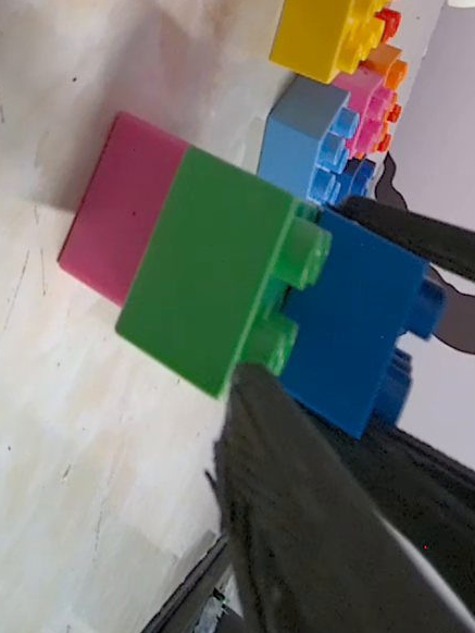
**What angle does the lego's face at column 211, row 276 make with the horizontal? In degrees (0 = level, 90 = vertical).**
82 degrees

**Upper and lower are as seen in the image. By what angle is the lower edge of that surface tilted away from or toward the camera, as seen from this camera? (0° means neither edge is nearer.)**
Away from the camera by 7 degrees

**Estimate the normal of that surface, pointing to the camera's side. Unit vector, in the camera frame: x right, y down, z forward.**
x=-0.09, y=0.15, z=-0.98

